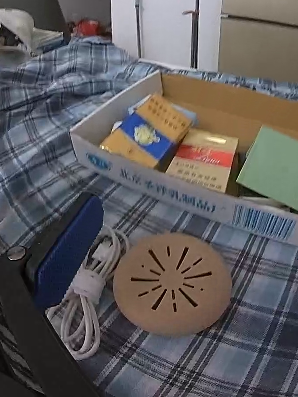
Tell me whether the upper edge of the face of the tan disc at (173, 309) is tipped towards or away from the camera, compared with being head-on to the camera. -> Away
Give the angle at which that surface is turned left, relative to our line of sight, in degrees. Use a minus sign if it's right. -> 3
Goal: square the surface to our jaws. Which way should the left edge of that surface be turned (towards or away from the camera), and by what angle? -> Turn it 3° away from the camera
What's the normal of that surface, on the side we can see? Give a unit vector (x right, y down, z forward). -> [-0.09, -0.67, -0.74]
